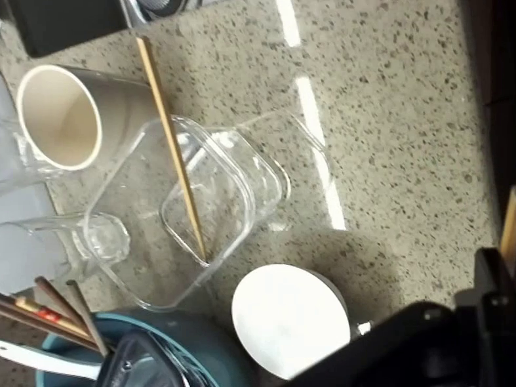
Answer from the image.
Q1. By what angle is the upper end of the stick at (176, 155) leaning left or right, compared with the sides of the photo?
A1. 16° left

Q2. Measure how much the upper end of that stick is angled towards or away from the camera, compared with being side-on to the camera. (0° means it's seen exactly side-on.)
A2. 45° towards

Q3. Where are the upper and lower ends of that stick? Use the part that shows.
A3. (141, 36) and (206, 260)

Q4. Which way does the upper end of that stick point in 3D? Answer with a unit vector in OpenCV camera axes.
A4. [-0.07, -0.66, -0.75]

